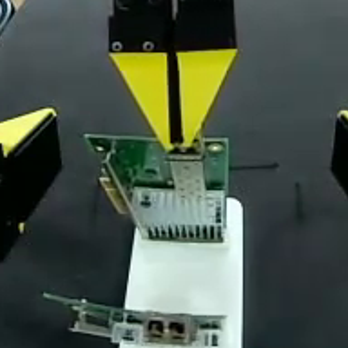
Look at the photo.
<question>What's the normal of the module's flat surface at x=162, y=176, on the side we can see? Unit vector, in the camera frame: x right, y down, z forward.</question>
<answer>x=-0.16, y=0.81, z=-0.56</answer>
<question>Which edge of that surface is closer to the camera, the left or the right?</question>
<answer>right</answer>
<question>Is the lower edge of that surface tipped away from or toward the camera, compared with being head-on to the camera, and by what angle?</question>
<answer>away by 56°</answer>
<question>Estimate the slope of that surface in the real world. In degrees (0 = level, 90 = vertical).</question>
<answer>81°</answer>
